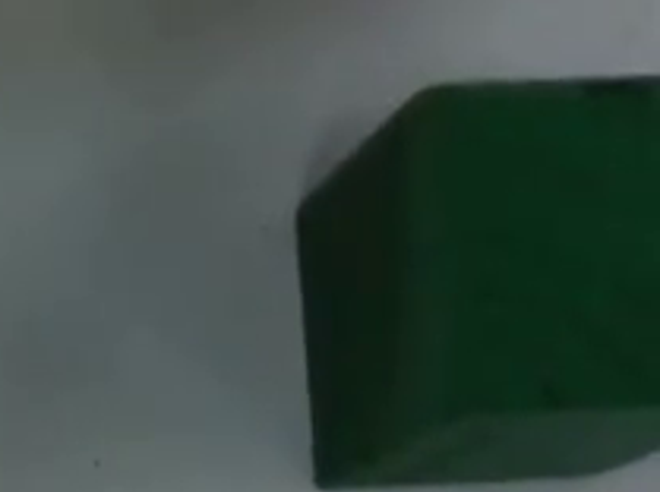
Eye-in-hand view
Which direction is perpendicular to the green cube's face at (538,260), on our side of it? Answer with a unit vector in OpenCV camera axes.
[0.33, -0.32, -0.89]
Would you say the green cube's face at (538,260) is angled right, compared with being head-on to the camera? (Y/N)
Y
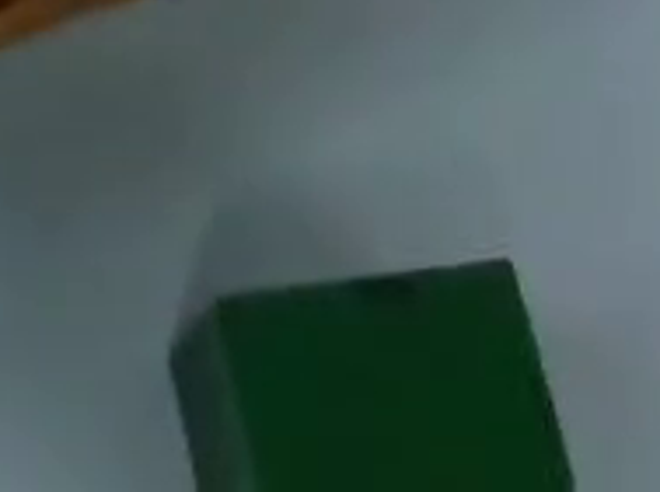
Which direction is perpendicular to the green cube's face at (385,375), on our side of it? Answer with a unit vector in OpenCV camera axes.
[0.19, -0.23, -0.96]
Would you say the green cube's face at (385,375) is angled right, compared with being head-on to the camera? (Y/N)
Y
